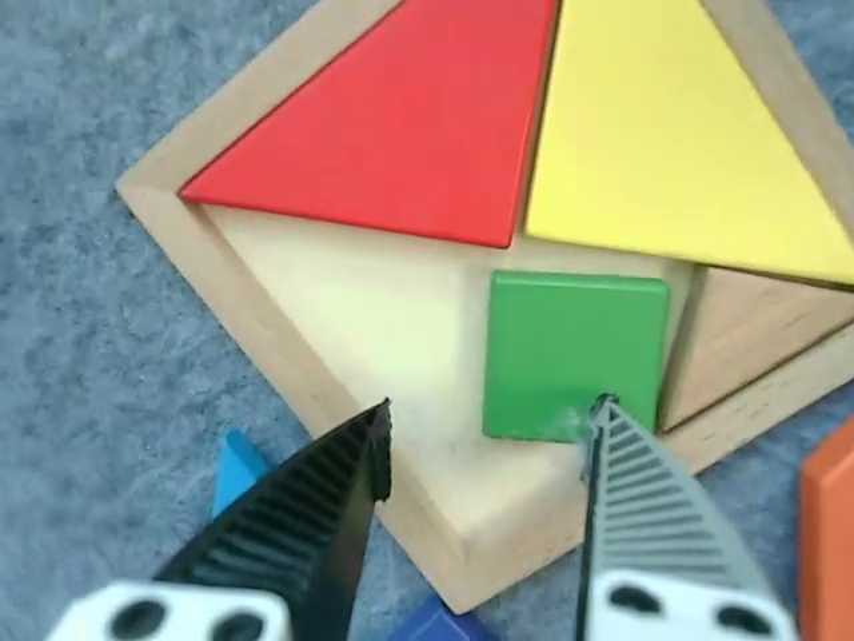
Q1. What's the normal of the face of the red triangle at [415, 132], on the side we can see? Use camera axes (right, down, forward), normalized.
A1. (-0.11, 0.19, -0.98)

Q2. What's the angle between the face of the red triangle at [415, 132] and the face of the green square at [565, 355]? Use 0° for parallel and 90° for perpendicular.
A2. 1°.

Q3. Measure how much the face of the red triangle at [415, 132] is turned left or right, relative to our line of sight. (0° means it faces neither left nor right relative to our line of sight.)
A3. Left by 7°.

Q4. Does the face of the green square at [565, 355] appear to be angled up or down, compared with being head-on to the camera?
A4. Down.

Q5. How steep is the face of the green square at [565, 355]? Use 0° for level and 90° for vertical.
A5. 5°.

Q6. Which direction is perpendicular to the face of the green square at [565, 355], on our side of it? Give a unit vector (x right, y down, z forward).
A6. (-0.09, 0.20, -0.98)

